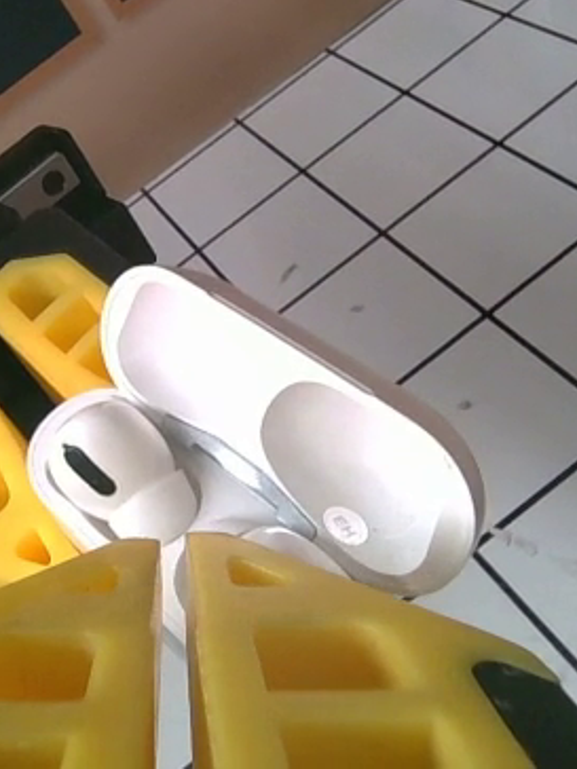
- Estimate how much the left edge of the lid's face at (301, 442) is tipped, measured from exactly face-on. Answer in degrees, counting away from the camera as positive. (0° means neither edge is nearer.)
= 35
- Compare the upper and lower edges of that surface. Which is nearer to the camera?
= Upper
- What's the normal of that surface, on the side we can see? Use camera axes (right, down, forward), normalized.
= (-0.56, 0.26, -0.78)
